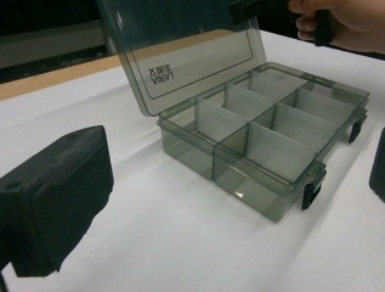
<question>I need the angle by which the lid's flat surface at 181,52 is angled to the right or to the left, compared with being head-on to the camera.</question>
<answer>35° right</answer>
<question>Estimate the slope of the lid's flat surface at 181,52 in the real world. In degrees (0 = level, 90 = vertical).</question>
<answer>58°</answer>
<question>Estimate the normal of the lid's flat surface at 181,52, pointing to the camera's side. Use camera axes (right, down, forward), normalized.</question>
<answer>x=0.57, y=-0.04, z=-0.82</answer>
